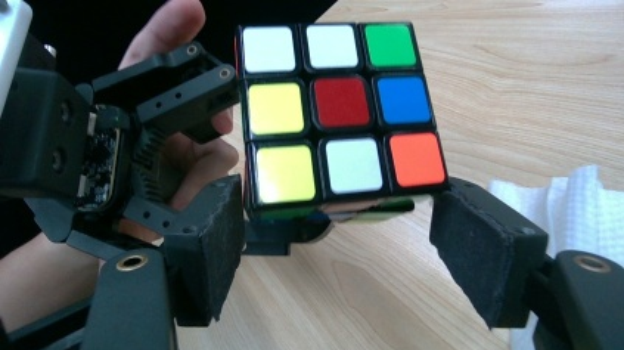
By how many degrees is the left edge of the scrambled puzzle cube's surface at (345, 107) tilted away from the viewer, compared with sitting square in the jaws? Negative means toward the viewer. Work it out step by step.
Normal (right, down, forward): x=0.09, y=-0.22, z=-0.97
Line between the fingertips: x=1.00, y=0.01, z=0.01
Result: -5

